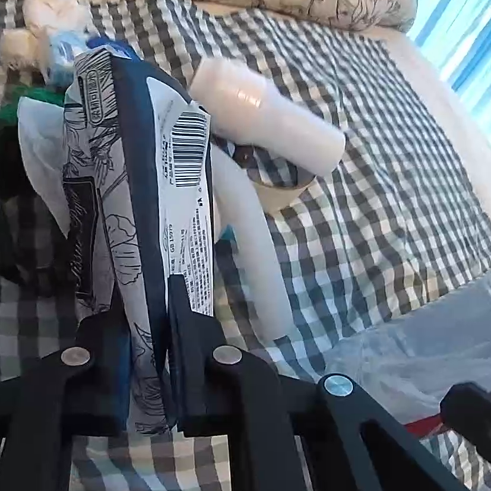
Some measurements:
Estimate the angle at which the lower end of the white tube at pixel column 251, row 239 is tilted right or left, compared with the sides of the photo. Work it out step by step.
Ends: lower column 281, row 337; upper column 217, row 142
Result: 18 deg right.
